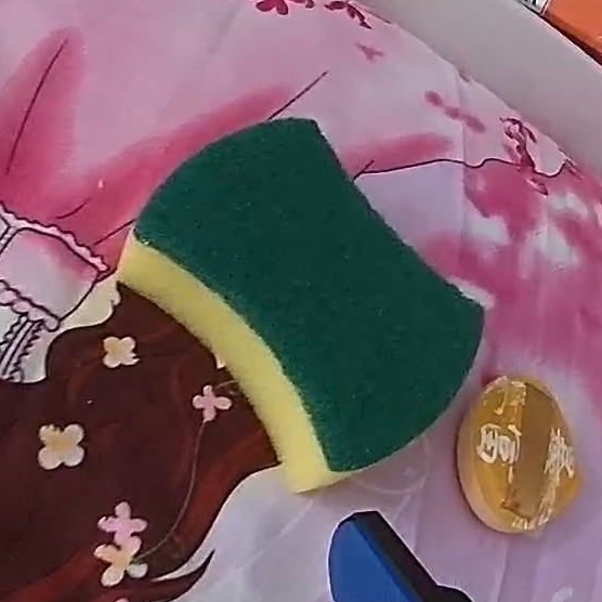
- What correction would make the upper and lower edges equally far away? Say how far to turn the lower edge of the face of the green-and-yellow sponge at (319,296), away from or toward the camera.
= Turn it 28° away from the camera
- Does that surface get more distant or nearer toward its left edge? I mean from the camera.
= Nearer
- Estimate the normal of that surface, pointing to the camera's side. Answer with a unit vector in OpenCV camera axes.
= [0.40, -0.42, -0.82]
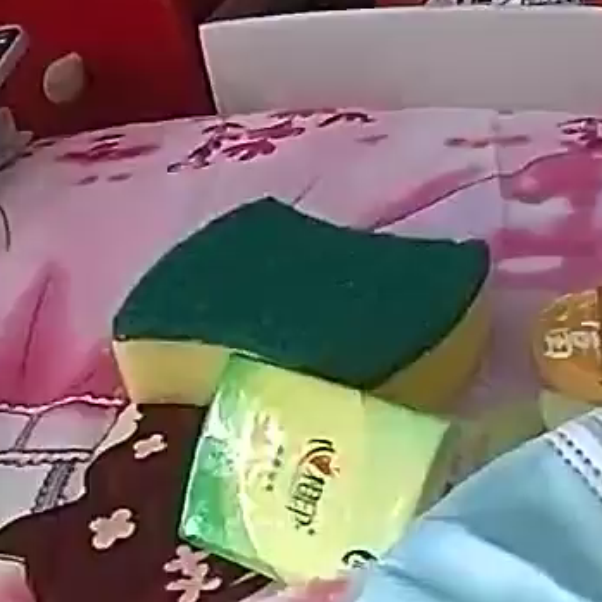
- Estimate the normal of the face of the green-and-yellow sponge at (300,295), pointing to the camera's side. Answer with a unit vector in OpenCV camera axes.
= [-0.17, -0.80, -0.57]
